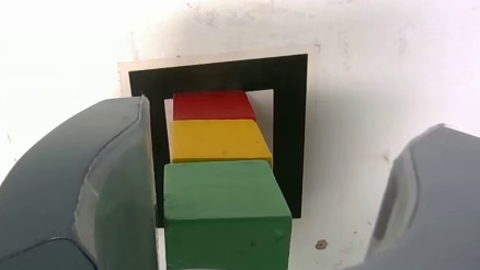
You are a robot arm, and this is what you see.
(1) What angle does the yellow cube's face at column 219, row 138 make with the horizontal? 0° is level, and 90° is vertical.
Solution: 89°
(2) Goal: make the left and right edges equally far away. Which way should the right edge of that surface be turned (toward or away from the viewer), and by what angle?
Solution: Turn it 1° toward the viewer
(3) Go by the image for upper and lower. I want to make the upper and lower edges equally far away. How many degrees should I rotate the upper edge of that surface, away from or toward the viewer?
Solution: Turn it 64° toward the viewer
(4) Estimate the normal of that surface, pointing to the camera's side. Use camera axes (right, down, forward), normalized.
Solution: [0.02, -0.91, -0.42]
